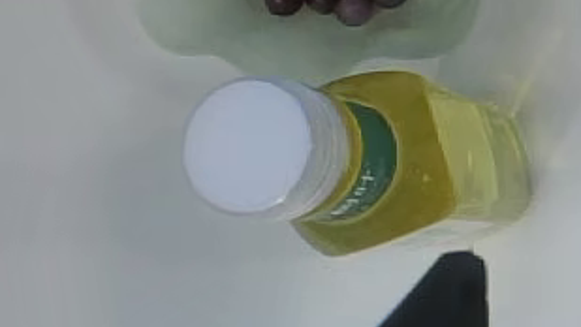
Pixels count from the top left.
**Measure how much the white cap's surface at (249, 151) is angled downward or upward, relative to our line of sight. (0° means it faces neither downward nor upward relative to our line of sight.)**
3 deg upward

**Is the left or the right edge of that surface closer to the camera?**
the right edge

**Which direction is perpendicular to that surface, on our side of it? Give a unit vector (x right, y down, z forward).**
x=-0.44, y=-0.03, z=-0.90

